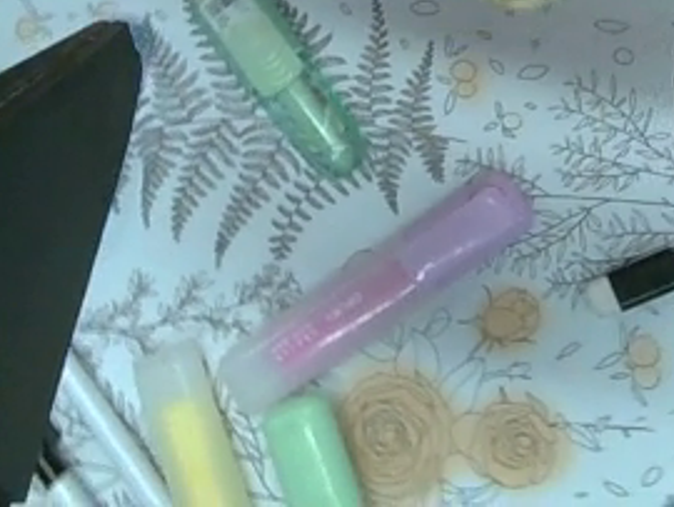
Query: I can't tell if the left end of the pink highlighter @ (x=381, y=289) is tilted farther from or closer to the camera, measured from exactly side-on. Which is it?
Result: Farther from the camera.
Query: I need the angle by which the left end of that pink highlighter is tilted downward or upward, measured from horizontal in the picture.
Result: 34 deg downward.
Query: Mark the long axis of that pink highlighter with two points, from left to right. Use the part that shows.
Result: (x=228, y=392) and (x=524, y=192)
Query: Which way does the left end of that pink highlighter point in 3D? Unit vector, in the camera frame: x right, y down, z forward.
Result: [-0.79, 0.51, 0.33]
